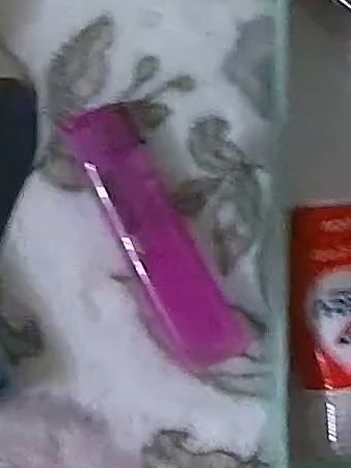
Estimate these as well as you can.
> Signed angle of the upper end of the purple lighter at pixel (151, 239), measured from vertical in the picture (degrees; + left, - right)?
27
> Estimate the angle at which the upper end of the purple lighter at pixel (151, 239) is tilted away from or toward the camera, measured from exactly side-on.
0°
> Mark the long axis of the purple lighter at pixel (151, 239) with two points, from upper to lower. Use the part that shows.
(89, 109) and (219, 365)
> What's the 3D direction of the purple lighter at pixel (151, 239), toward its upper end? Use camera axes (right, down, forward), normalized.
(-0.44, -0.90, -0.01)
